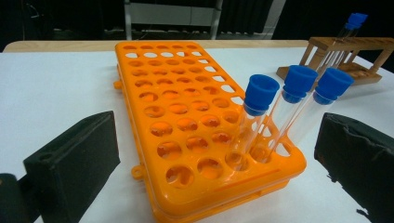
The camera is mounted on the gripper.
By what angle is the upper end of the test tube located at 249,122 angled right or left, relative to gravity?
left by 2°
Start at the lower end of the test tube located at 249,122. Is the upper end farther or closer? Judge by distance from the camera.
closer
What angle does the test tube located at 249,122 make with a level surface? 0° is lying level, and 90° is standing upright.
80°
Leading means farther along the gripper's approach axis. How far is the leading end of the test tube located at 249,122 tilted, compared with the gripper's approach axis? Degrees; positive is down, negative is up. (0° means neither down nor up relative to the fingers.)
60
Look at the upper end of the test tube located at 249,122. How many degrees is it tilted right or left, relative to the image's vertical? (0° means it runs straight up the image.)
right by 20°
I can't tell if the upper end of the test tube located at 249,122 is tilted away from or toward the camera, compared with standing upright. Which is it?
toward
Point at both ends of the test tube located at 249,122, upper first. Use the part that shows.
266,75 and 232,168
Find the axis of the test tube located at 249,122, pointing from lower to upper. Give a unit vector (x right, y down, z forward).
x=0.05, y=-0.68, z=-0.73
